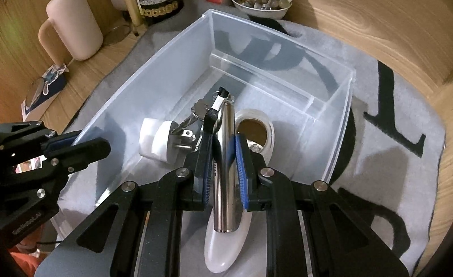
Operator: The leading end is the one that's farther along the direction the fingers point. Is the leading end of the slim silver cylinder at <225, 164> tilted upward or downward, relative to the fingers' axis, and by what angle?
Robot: up by 56°
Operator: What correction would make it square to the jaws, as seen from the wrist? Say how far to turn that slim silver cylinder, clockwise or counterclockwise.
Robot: turn it CCW by 2°
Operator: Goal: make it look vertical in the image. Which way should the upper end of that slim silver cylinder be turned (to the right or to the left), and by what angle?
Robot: turn it left by 2°
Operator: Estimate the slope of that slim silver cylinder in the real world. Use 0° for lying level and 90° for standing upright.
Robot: 12°
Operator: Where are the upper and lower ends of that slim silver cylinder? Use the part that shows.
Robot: <227, 96> and <223, 232>
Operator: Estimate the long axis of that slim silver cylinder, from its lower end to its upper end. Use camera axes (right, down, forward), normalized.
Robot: [0.03, -0.99, 0.10]
